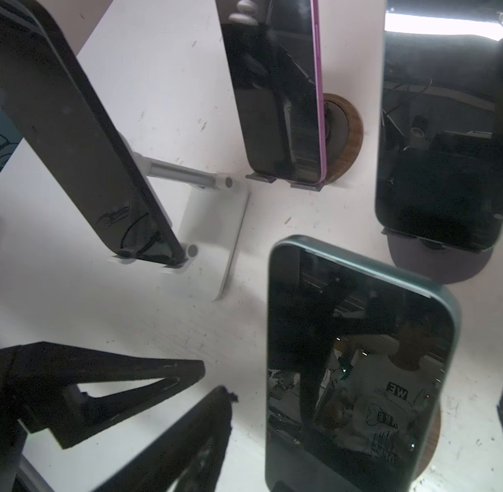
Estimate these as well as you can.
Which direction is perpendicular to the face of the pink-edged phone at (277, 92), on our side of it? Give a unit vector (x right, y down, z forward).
[-0.59, 0.54, -0.60]
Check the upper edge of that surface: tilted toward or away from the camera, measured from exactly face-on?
Toward the camera
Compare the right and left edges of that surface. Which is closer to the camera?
The right edge
